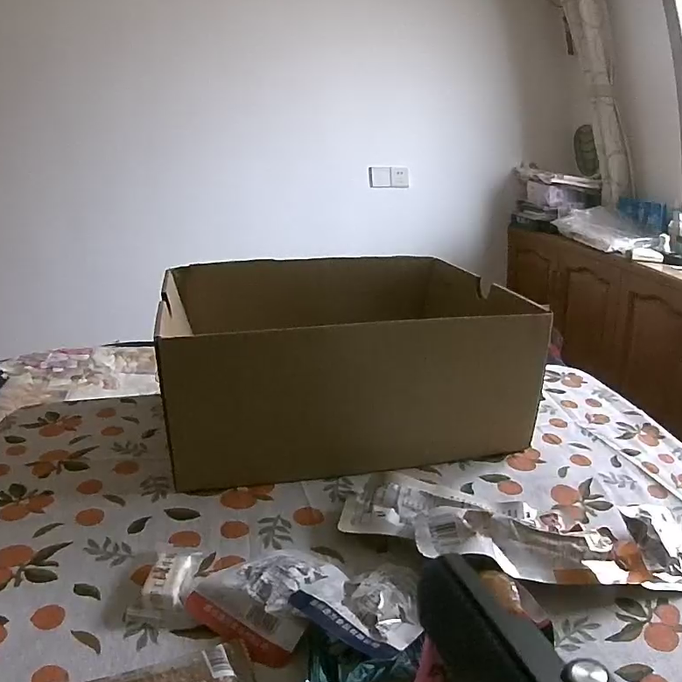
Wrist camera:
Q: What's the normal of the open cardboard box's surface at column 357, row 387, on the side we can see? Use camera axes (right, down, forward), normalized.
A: (0.28, 0.36, -0.89)
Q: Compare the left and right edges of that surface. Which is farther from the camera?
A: right
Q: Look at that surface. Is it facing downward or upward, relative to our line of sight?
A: down
